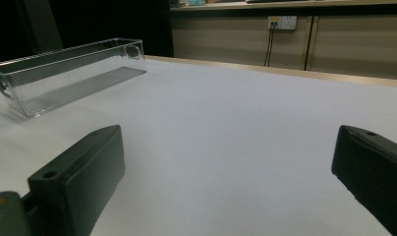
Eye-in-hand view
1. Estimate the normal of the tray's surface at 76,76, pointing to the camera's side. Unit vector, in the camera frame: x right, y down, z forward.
x=0.81, y=0.28, z=-0.52
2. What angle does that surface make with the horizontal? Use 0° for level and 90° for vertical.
87°
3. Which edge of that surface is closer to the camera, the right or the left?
Left
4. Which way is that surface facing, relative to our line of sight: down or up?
Down
